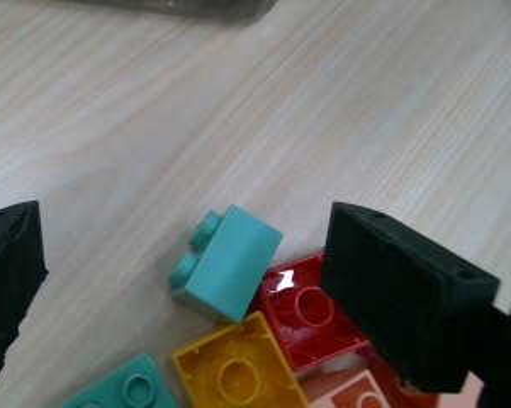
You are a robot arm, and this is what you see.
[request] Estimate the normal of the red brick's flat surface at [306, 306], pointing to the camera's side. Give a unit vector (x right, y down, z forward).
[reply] x=0.38, y=-0.23, z=-0.90
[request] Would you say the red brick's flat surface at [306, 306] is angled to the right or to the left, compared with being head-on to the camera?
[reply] to the right
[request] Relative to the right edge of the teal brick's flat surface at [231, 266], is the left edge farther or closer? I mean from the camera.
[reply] closer
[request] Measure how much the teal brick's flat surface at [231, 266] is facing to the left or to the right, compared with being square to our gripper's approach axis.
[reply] to the right by 5 deg
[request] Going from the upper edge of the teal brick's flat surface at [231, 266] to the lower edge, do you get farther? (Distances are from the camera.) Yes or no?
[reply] no
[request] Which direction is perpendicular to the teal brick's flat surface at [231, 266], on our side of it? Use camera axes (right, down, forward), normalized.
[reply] x=0.33, y=-0.30, z=-0.90
